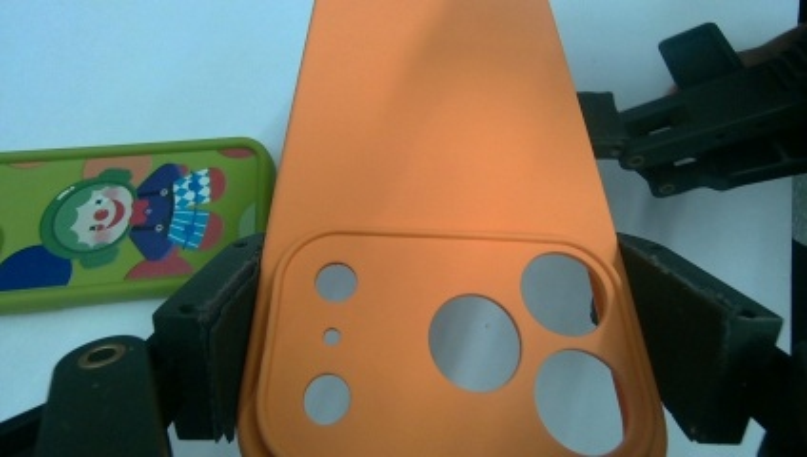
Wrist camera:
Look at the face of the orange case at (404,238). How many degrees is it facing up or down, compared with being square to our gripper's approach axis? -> 42 degrees up
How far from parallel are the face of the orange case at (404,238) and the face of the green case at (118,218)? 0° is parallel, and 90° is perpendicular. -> 2 degrees
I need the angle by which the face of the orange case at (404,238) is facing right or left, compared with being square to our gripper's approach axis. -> 2 degrees right
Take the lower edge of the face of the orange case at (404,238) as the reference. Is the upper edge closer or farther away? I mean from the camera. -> Farther away
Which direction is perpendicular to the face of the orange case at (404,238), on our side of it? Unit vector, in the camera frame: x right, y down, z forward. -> (0.03, -0.41, -0.91)
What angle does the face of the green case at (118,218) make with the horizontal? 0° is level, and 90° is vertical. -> 0 degrees
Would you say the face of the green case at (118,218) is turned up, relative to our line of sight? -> Yep
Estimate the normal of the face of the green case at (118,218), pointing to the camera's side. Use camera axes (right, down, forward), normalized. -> (0.06, -0.43, -0.90)
